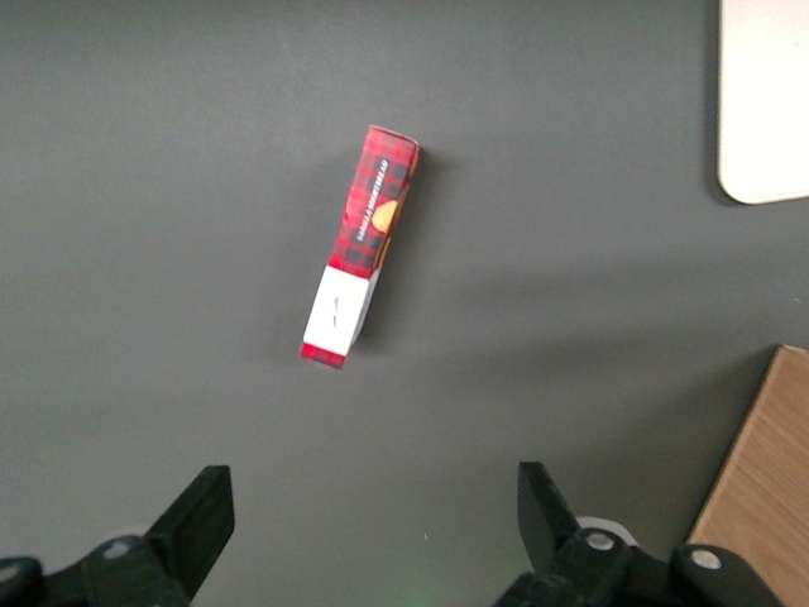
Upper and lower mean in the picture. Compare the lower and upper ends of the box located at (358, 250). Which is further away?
Lower
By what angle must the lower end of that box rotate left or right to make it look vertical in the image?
Turn it right by 18 degrees
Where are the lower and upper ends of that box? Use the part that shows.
(321, 363) and (397, 133)
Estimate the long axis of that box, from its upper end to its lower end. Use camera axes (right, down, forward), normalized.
[-0.33, 0.90, 0.27]
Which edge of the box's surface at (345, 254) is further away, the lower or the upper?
Lower
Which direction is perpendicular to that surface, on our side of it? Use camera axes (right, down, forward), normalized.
[-0.05, 0.27, -0.96]
